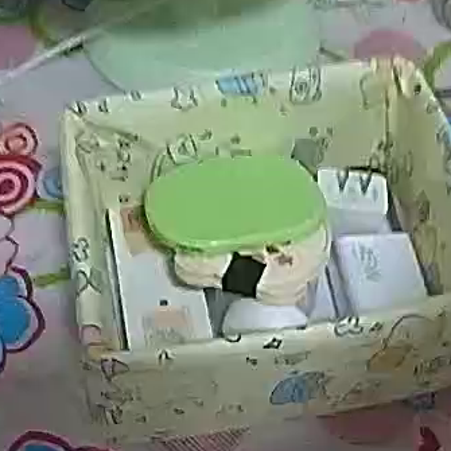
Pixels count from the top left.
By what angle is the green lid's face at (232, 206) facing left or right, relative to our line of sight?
3° right
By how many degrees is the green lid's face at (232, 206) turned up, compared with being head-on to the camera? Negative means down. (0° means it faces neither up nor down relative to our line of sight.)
47
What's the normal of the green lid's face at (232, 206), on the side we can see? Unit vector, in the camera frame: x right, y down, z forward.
[0.03, -0.71, -0.70]
